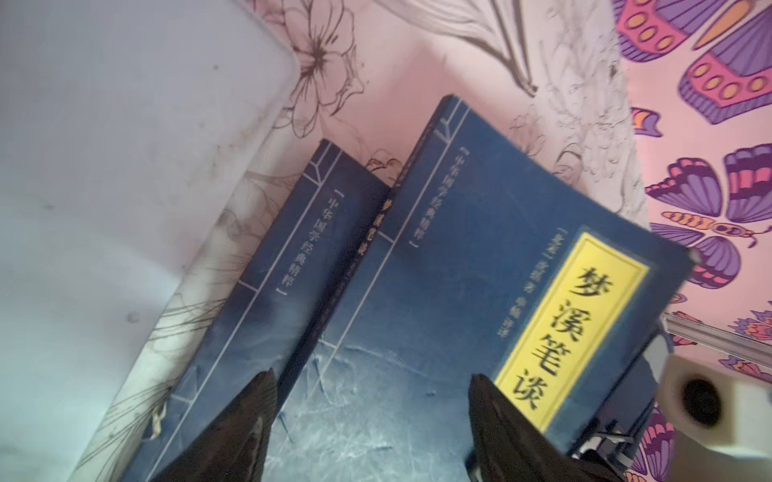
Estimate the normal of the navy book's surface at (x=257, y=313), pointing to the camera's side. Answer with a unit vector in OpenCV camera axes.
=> [0.35, 0.16, -0.93]
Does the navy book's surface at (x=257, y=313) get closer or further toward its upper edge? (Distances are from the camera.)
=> closer
